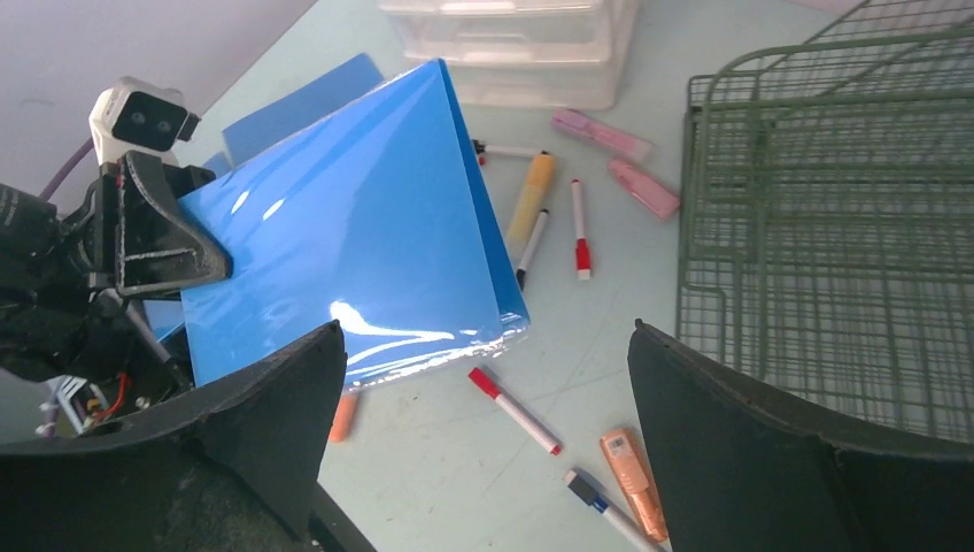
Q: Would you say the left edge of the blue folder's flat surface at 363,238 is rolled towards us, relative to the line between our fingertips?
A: No.
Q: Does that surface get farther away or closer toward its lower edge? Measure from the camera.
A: Closer.
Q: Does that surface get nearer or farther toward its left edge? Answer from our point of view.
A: Farther.
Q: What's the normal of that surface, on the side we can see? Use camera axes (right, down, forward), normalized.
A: x=-0.40, y=-0.10, z=-0.91
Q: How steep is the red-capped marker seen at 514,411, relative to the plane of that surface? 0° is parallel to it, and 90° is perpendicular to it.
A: 2°.
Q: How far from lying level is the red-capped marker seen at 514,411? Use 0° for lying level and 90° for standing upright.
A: 3°.
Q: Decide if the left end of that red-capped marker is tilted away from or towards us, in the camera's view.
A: Away.
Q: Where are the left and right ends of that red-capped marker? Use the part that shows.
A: 471,371 and 559,452
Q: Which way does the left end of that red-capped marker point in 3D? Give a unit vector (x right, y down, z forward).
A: x=-0.71, y=-0.57, z=0.41
